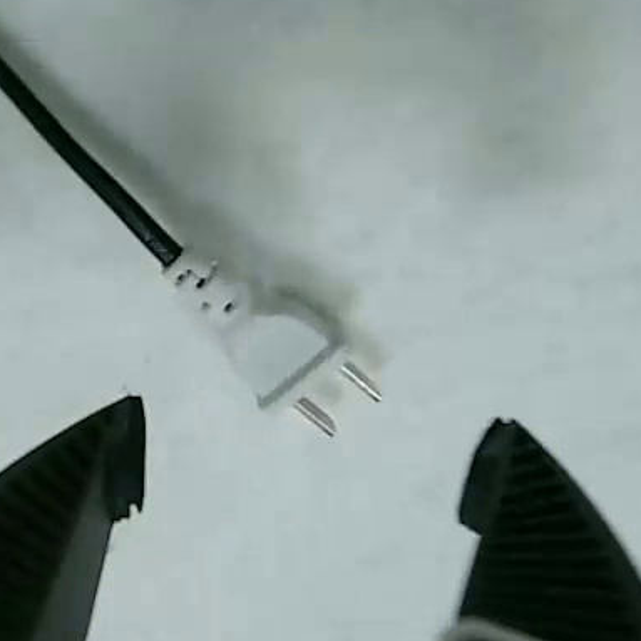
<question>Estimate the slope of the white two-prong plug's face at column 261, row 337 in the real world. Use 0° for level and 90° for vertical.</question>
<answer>0 degrees</answer>
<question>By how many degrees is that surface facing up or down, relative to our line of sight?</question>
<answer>Down by 31 degrees</answer>
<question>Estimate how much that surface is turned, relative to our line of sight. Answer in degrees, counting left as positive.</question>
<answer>-10</answer>
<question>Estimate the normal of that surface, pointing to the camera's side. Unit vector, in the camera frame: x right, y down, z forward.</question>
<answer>x=0.21, y=0.49, z=-0.85</answer>
